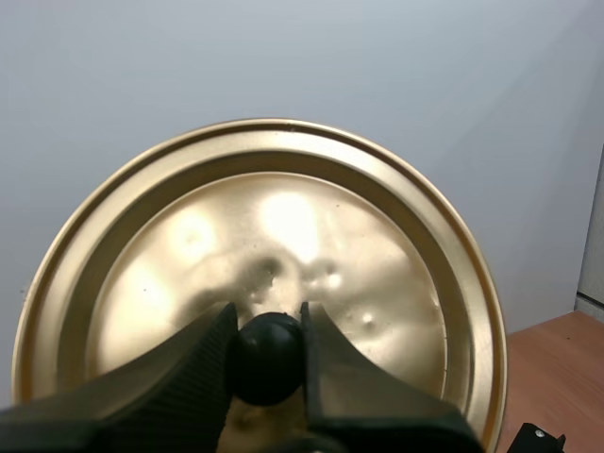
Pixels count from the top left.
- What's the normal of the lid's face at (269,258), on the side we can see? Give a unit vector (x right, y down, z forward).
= (0.05, -0.20, -0.98)
